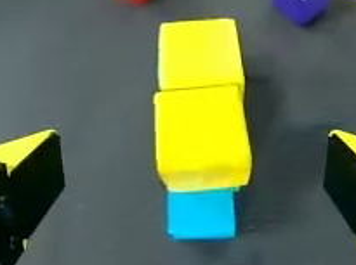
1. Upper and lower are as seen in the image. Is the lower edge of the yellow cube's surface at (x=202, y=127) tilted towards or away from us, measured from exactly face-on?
Towards.
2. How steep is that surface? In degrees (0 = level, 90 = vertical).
1 degree.
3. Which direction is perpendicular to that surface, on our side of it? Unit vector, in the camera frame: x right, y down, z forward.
x=-0.12, y=-0.35, z=-0.93
